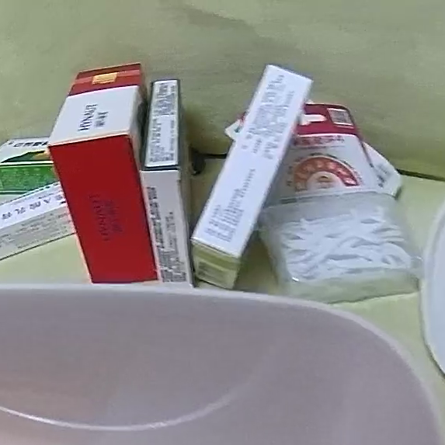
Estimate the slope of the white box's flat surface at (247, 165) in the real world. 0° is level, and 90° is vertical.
32 degrees

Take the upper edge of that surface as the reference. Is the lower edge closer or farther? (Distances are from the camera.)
closer

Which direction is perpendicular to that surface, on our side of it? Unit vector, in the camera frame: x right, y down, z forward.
[-0.01, -0.35, -0.94]

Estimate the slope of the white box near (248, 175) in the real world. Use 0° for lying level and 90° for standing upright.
29 degrees

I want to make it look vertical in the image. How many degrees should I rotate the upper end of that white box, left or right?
turn it left by 22 degrees

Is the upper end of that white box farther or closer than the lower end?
farther

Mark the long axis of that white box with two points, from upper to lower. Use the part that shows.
(290, 70) and (204, 281)

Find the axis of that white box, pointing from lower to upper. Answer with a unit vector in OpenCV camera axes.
[0.37, -0.88, 0.31]

